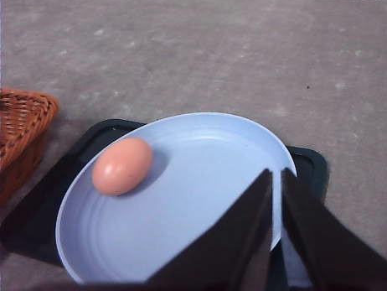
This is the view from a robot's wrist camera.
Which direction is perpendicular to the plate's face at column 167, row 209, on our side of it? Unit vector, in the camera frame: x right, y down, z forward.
[-0.17, -0.69, -0.71]
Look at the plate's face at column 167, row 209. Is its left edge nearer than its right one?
no
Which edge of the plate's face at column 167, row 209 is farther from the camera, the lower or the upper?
the upper edge
